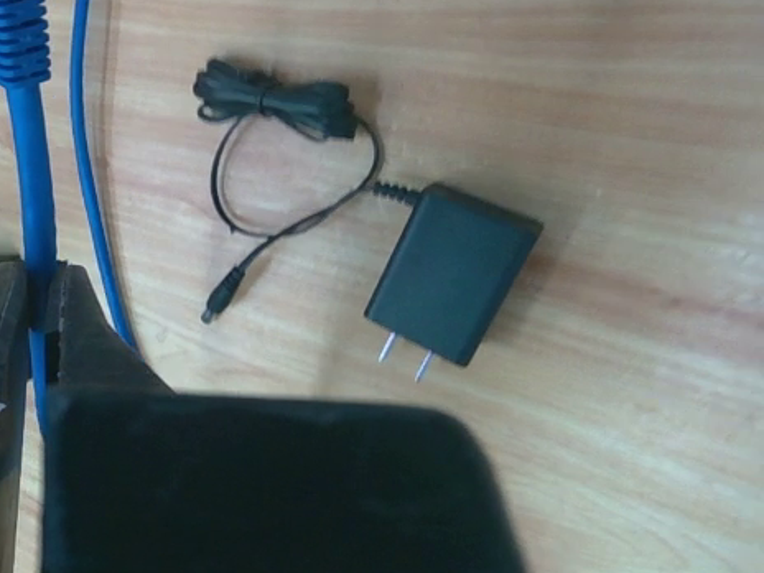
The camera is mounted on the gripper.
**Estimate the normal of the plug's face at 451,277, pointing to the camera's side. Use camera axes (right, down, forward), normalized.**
x=-0.25, y=0.23, z=-0.94

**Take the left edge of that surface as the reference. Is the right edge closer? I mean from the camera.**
yes

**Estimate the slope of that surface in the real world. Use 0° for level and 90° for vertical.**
1°

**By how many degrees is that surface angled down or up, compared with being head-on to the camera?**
down by 13°

